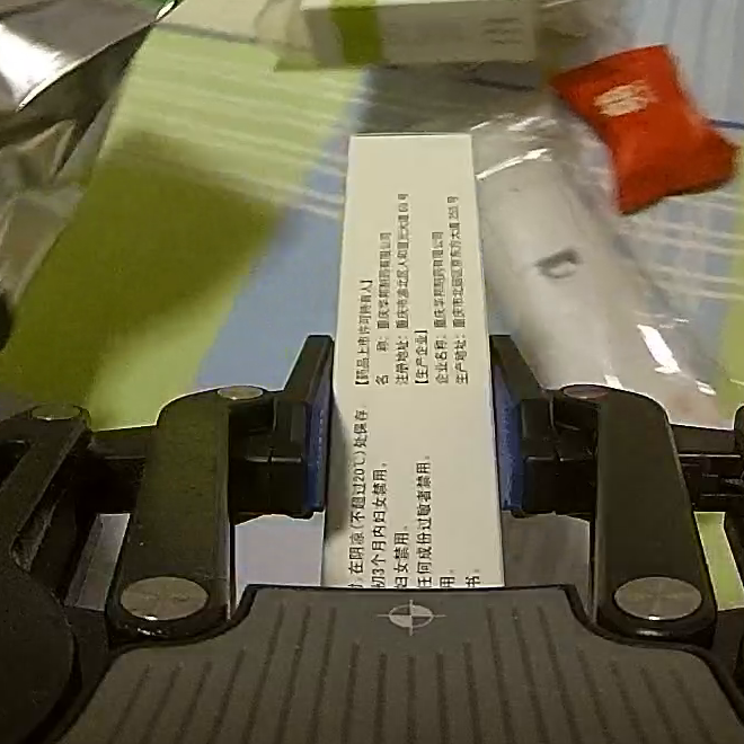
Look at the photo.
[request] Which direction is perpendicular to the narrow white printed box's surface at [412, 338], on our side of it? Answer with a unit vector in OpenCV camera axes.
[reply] (-0.07, -0.53, -0.85)
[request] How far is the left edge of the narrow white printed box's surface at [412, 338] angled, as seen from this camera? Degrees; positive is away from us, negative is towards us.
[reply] 3
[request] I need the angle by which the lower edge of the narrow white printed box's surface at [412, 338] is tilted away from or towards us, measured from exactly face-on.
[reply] 34 deg towards us
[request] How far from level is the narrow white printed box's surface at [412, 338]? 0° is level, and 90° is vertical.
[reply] 5 deg
